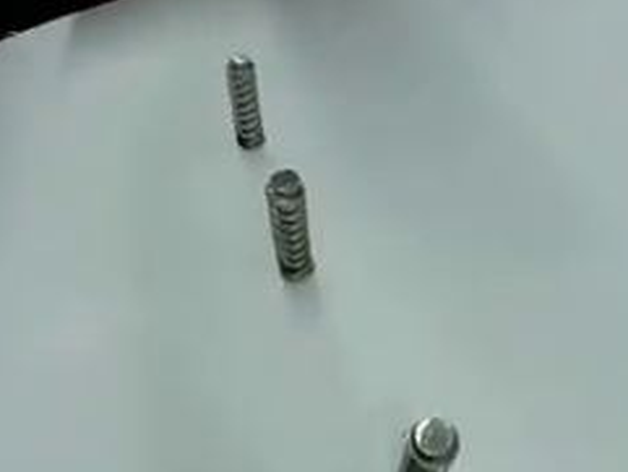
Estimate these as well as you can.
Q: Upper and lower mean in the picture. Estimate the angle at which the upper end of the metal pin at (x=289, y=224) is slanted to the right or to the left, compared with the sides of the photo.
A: 8 deg left
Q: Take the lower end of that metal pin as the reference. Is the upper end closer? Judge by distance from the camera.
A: yes
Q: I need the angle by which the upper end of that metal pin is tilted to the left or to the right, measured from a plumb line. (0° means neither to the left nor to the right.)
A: 0 deg
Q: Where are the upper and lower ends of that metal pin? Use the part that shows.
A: (x=281, y=170) and (x=297, y=279)
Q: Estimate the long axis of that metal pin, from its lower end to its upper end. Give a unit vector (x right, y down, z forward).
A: x=-0.07, y=-0.65, z=-0.76
